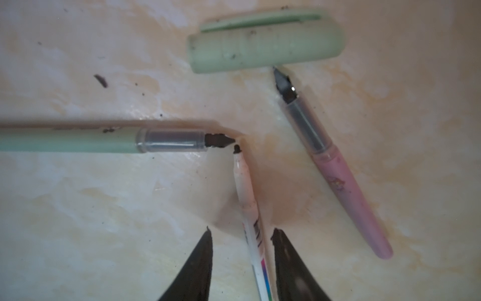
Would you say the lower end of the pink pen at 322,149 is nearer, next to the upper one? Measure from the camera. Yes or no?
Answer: No.
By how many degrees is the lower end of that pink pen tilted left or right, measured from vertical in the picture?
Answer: 32° right.
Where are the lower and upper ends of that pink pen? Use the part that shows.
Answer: 389,258 and 272,68
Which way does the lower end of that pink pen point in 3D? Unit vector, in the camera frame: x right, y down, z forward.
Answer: x=0.61, y=0.73, z=0.29
